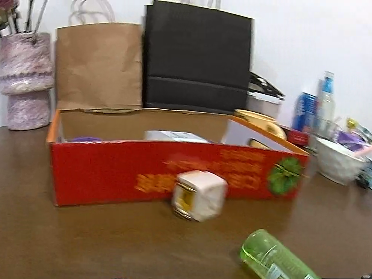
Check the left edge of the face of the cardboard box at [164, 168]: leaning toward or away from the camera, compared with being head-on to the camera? toward
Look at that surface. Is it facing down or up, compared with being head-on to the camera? down
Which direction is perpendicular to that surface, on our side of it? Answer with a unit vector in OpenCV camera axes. [0.37, 0.31, -0.88]
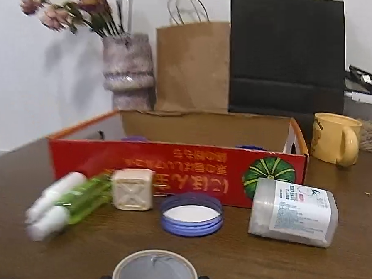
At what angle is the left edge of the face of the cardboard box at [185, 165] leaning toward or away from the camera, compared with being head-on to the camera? away by 16 degrees
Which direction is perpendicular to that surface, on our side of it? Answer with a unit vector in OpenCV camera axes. [-0.25, 0.29, -0.92]
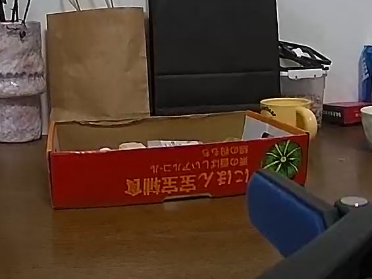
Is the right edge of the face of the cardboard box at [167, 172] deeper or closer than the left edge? deeper
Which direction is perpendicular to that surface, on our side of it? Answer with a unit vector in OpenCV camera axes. [0.25, 0.23, -0.94]
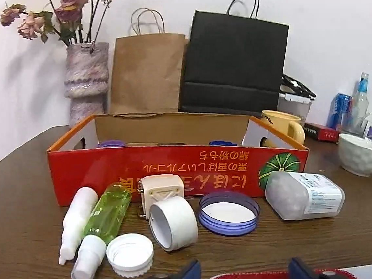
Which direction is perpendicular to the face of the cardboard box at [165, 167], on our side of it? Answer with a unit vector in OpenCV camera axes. [0.11, 0.31, -0.94]
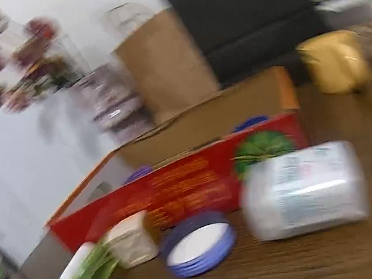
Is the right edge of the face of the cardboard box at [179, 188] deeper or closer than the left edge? closer
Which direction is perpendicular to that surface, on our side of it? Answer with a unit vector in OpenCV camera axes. [-0.21, 0.41, -0.89]
